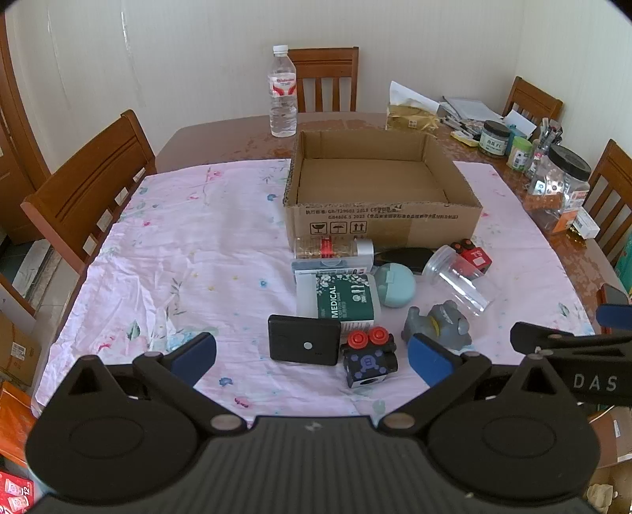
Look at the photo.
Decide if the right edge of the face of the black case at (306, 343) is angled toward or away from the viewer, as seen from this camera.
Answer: toward
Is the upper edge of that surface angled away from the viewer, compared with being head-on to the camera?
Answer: no
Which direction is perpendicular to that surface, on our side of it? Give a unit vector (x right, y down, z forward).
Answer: (-0.10, 0.33, -0.94)
